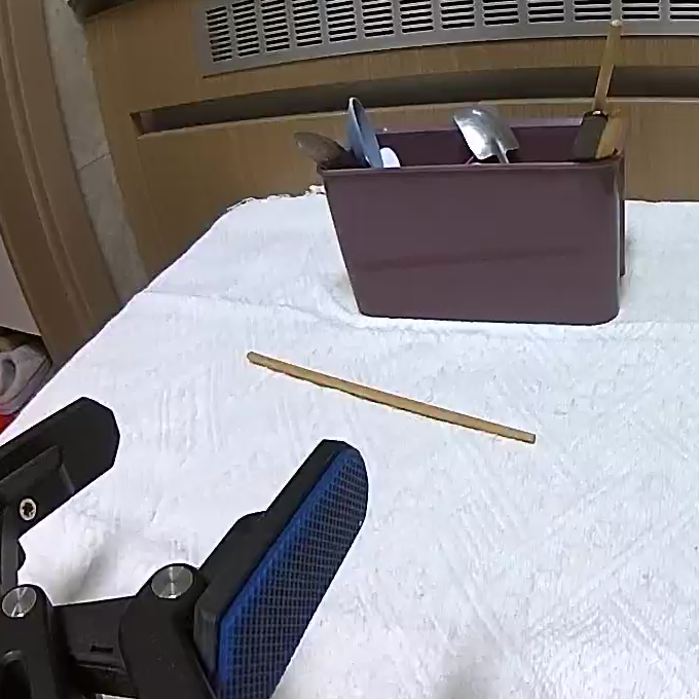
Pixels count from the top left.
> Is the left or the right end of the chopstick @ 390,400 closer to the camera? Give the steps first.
Ends: right 536,438; left 246,354
Axis, left to right (right, down, forward): (0.76, 0.19, -0.63)
Result: Right.
